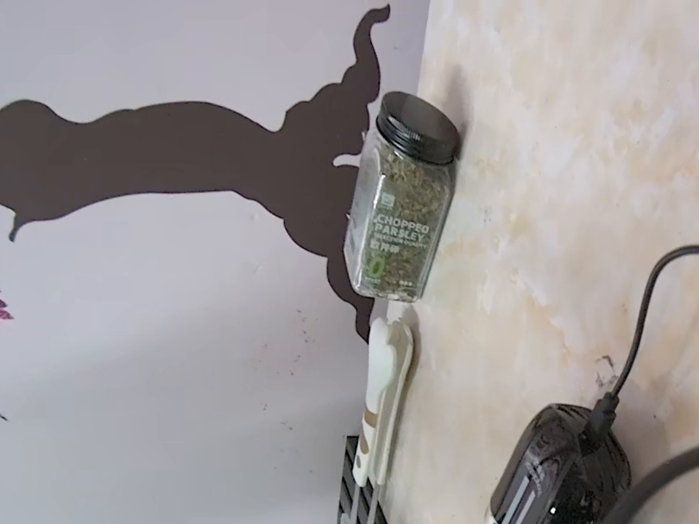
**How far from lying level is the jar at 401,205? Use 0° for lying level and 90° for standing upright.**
2 deg

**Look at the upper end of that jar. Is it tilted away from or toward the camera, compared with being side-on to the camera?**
Toward the camera

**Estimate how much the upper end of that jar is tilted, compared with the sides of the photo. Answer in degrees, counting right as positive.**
15

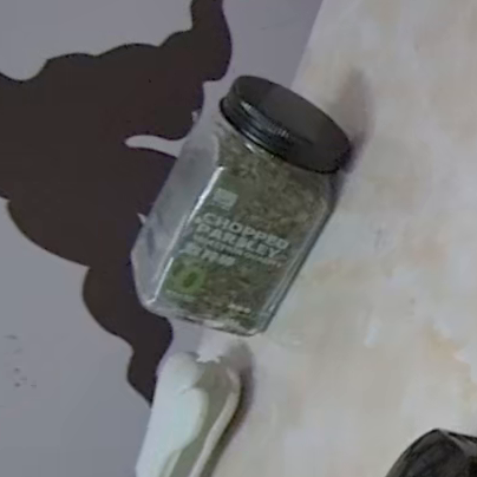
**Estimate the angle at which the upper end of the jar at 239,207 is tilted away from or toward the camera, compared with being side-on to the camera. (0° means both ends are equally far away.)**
24 deg toward the camera

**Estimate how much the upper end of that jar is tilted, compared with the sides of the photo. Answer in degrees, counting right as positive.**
26

